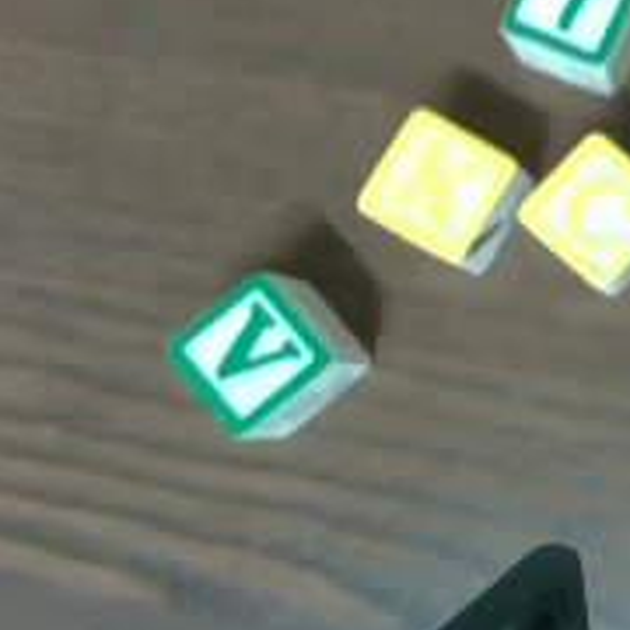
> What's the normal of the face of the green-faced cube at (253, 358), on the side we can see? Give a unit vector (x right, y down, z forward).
(-0.33, -0.07, -0.94)
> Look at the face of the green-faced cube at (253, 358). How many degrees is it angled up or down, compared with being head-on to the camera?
2° up
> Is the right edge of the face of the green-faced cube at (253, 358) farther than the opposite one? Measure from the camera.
No
